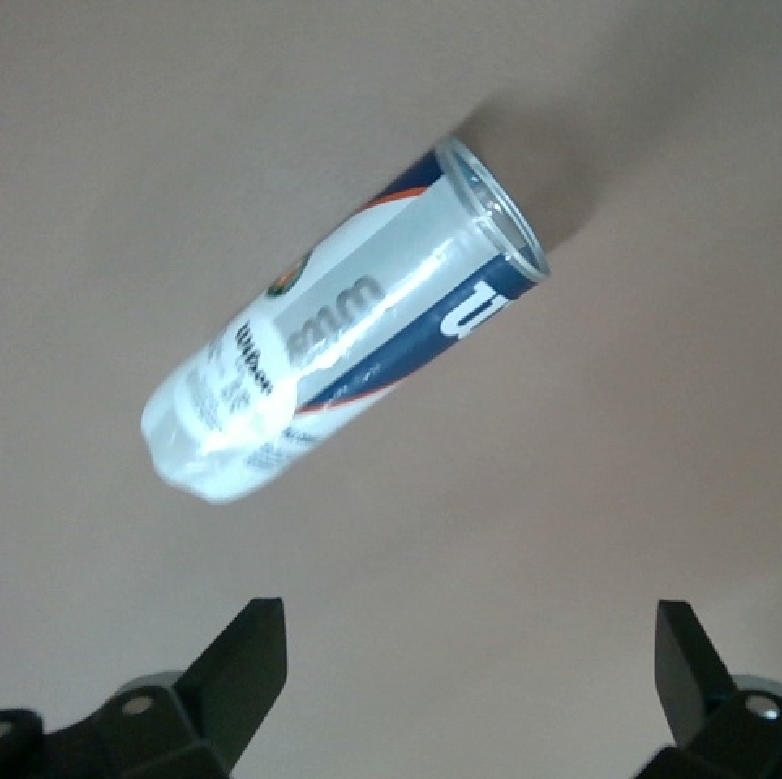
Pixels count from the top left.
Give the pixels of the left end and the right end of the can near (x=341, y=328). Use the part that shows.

(x=164, y=479) and (x=504, y=190)

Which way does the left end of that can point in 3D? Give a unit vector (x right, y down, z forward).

x=-0.71, y=0.56, z=0.44

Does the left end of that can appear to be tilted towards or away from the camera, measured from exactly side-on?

away

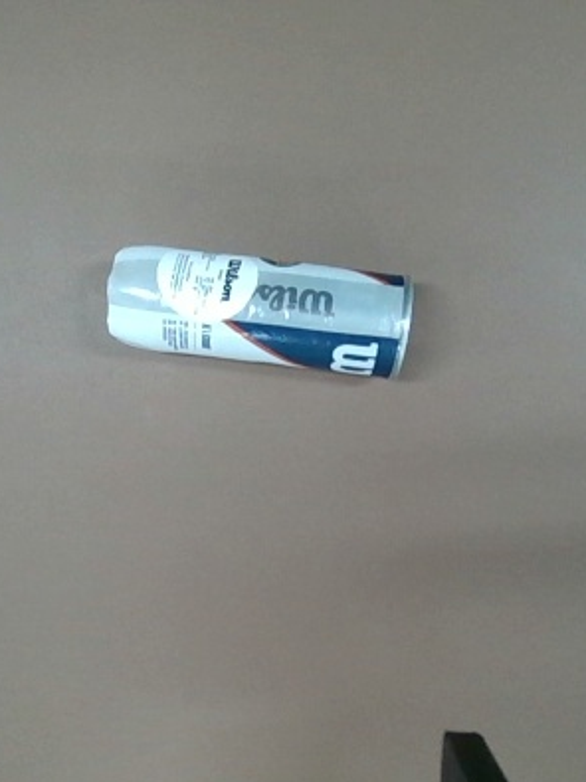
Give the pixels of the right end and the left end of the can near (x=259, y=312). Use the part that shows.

(x=409, y=329) and (x=106, y=295)

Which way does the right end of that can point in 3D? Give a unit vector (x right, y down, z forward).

x=0.99, y=0.12, z=0.00

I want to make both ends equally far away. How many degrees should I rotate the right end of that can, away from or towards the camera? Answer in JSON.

{"turn": "away", "degrees": 3}

